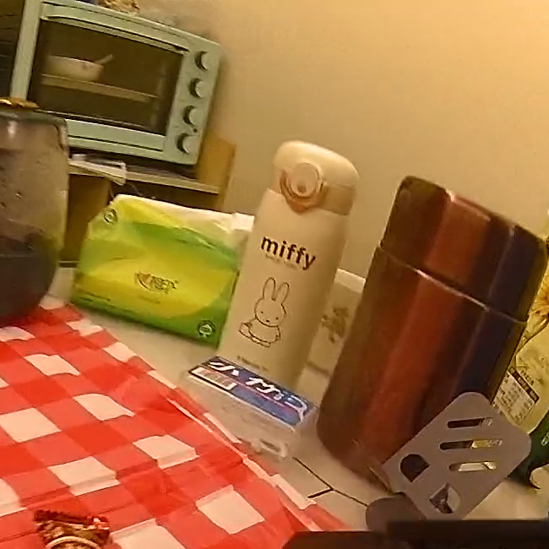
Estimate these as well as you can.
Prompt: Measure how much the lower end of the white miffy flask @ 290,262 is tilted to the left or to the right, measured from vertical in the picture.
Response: 17 deg left.

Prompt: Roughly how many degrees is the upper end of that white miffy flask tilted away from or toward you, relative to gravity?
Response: 1 deg toward.

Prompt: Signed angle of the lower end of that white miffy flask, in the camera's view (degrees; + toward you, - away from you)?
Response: -11

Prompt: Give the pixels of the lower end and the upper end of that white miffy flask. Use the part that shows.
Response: 251,379 and 324,147

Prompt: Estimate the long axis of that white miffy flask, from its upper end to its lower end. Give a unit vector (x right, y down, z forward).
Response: (-0.32, 0.93, 0.21)

